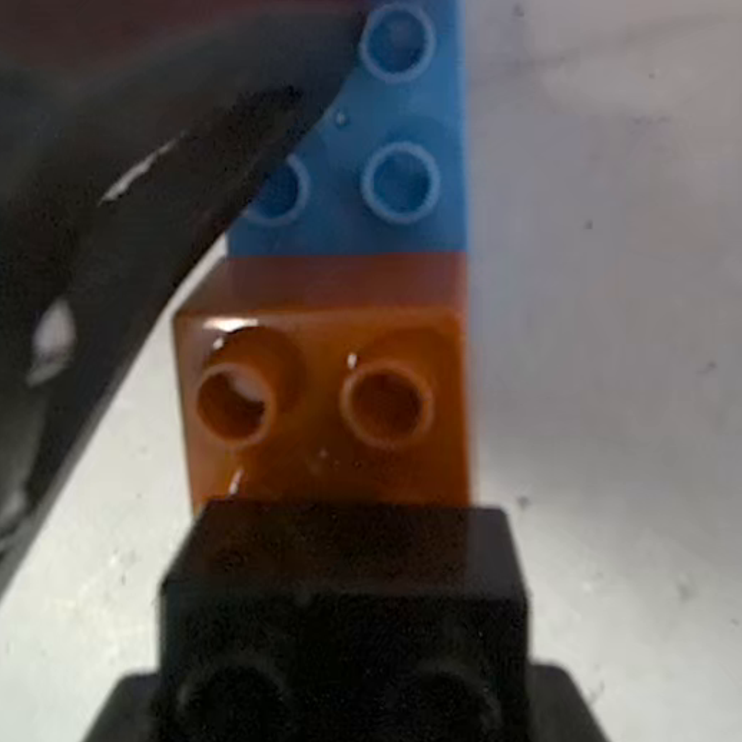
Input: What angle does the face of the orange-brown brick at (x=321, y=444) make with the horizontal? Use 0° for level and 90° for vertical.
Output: 8 degrees
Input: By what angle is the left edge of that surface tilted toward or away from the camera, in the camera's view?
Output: Away from the camera by 7 degrees
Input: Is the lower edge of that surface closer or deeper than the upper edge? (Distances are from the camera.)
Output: Deeper
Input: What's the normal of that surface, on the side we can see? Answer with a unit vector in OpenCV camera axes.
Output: (-0.07, 0.32, -0.94)
